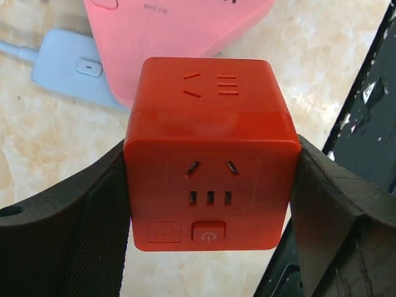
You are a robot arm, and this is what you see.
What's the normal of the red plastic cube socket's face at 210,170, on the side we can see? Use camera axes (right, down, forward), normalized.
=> (0.02, 0.59, -0.81)
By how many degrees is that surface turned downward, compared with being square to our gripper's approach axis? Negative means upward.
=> -22
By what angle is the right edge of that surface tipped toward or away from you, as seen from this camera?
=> 4 degrees away from me.
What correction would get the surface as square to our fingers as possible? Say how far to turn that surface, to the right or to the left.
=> Turn it 4 degrees to the left.
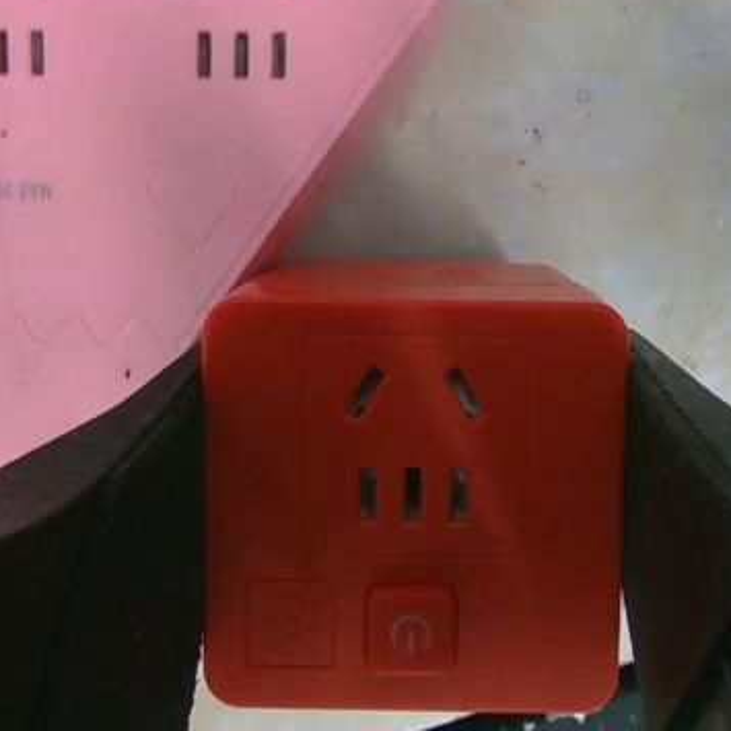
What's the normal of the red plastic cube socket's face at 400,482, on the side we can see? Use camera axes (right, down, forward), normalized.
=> (-0.08, 0.21, -0.97)
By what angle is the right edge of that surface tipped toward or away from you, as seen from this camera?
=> 3 degrees toward me.
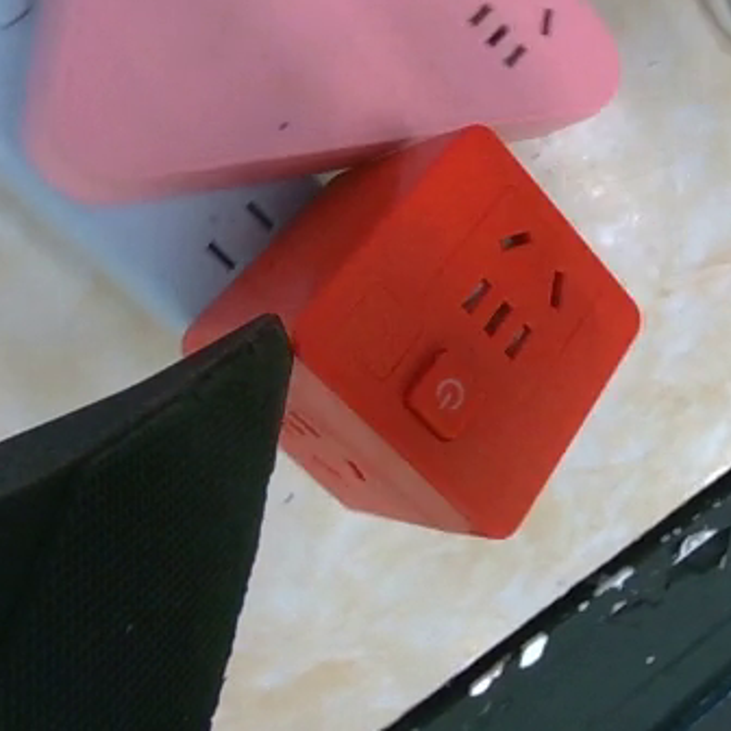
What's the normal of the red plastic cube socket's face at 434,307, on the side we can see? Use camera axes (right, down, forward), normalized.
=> (0.44, 0.00, -0.90)
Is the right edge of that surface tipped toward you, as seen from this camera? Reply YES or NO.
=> NO
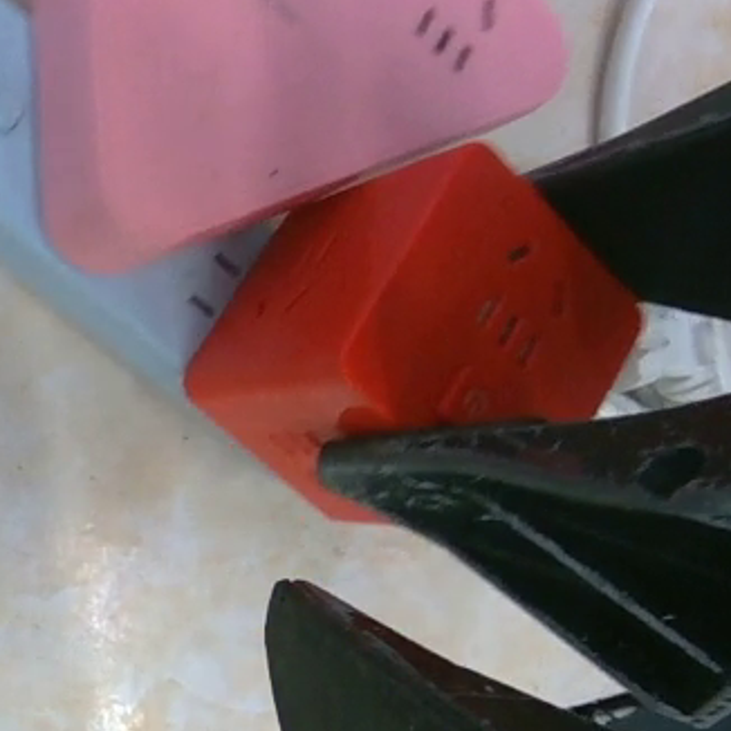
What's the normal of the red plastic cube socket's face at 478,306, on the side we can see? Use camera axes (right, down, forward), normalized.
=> (0.60, -0.09, -0.79)
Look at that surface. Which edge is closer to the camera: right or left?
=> The left edge.
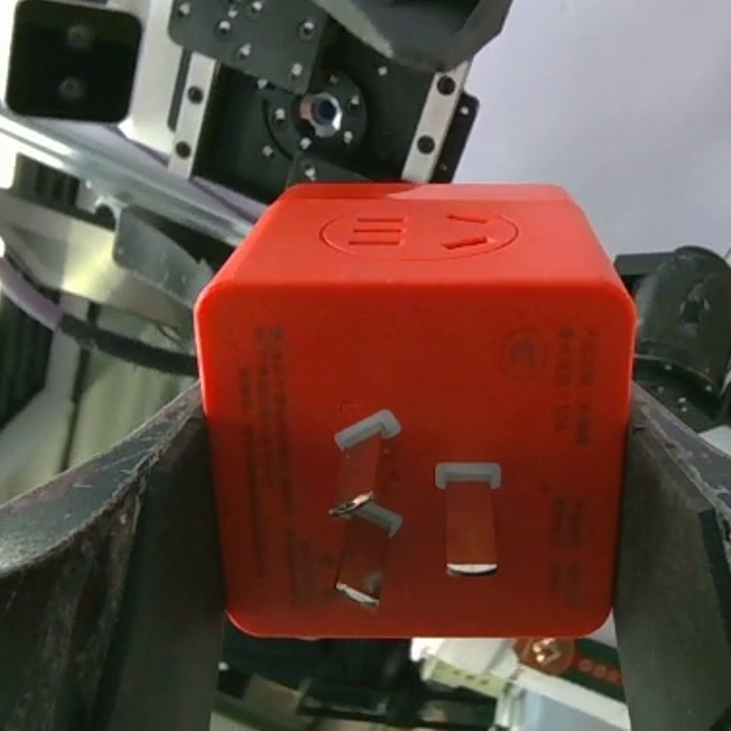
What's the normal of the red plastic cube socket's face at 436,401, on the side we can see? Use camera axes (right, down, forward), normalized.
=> (-0.07, 0.39, -0.92)
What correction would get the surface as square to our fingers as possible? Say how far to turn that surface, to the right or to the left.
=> Turn it 1 degree to the left.
